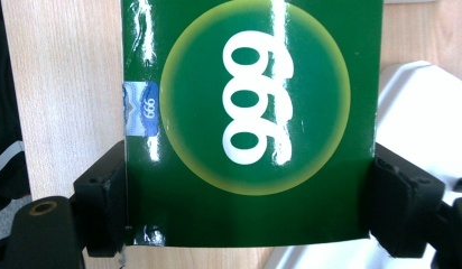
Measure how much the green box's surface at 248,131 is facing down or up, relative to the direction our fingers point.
12 degrees up
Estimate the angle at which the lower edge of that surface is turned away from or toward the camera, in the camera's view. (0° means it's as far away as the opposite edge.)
5 degrees away
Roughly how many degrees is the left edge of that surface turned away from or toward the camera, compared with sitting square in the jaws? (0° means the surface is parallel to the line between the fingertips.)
1 degree toward
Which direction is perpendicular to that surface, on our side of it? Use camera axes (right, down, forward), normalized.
(0.06, 0.10, -0.99)
